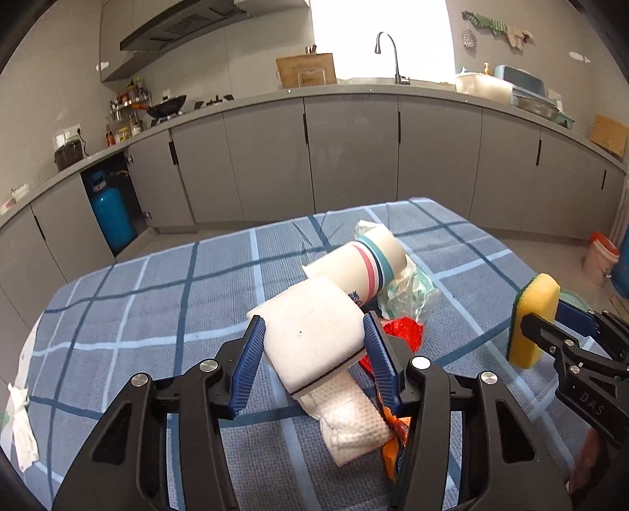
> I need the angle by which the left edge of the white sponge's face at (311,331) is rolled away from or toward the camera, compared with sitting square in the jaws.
Away from the camera by 5 degrees
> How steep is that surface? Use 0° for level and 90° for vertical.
7 degrees
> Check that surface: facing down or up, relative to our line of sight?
Up
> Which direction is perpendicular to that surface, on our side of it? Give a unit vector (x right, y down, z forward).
(-0.07, -0.73, -0.68)
